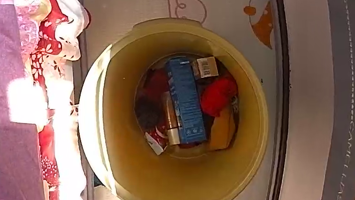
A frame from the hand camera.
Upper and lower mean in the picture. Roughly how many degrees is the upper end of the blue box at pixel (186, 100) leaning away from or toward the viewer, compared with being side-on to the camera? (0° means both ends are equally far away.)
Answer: 4° away.
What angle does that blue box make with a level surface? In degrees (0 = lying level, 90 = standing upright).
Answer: 7°.
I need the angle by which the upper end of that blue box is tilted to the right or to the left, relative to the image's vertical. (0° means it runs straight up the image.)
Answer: 12° left.
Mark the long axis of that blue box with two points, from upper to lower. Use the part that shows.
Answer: (175, 56) and (194, 145)
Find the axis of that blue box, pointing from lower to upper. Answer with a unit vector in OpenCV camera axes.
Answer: [-0.20, -0.98, 0.07]
